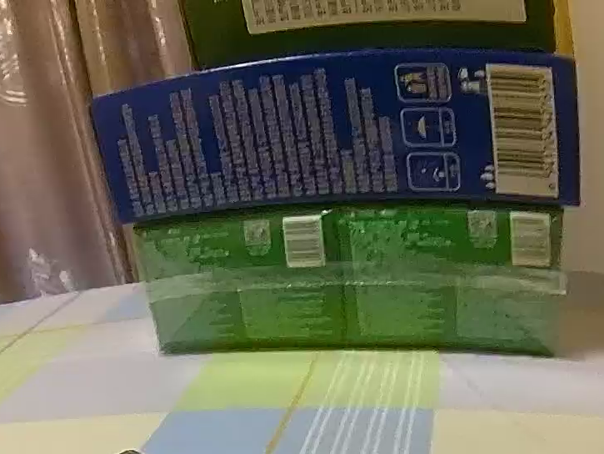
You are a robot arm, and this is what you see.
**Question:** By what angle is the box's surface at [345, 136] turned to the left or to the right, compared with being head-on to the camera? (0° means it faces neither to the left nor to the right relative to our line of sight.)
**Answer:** left by 7 deg

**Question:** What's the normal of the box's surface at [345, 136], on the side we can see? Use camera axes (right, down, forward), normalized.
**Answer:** (-0.19, 0.22, -0.96)

